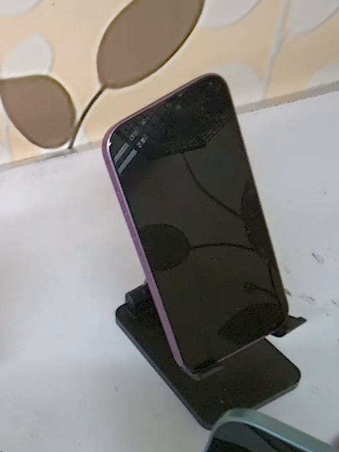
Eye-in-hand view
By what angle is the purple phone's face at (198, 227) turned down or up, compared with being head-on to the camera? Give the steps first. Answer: Normal (right, down, forward): [0.50, 0.06, -0.86]
Result: down by 5 degrees
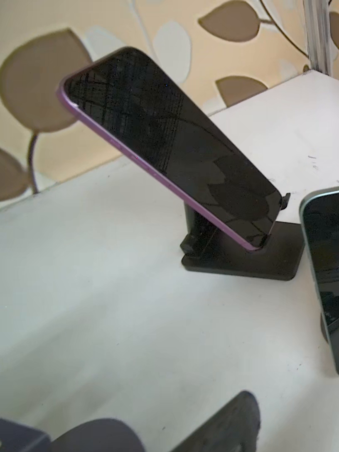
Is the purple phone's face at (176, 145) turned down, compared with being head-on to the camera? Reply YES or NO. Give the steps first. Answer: Normal (right, down, forward): [0.45, -0.29, -0.85]
Result: NO
